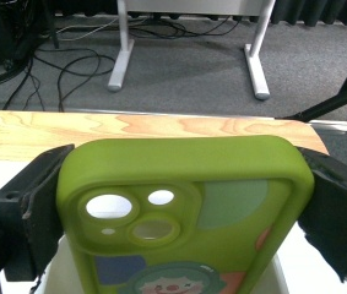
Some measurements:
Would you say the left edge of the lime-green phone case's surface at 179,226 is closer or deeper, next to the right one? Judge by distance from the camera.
Closer.
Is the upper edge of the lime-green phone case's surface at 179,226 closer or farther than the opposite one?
Closer.
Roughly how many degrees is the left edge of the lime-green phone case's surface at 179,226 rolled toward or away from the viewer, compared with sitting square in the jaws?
Toward by 4 degrees.
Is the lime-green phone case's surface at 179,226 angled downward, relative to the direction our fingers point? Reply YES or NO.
YES
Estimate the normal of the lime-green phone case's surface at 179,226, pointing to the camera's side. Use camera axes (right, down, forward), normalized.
(0.14, 0.55, -0.82)
